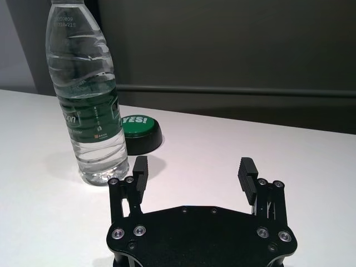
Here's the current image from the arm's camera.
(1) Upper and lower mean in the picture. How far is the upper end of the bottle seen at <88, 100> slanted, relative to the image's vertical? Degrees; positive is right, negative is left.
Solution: -13
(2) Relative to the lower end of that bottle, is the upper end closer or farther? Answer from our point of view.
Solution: closer
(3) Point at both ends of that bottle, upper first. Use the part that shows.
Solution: <65, 0> and <107, 183>
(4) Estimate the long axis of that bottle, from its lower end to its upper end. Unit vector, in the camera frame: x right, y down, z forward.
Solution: (-0.02, -0.87, -0.49)
